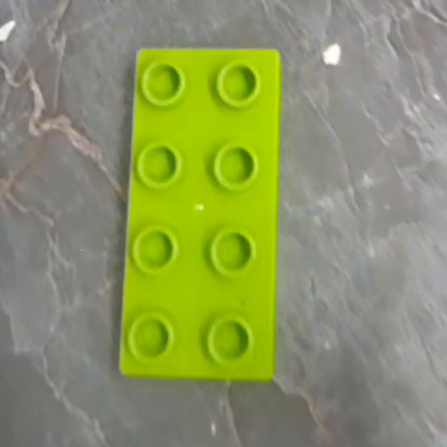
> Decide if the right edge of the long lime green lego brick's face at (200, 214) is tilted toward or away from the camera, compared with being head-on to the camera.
Toward
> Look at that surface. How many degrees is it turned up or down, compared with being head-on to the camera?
2° down
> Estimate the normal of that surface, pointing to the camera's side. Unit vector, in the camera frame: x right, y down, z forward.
x=-0.17, y=0.05, z=-0.98
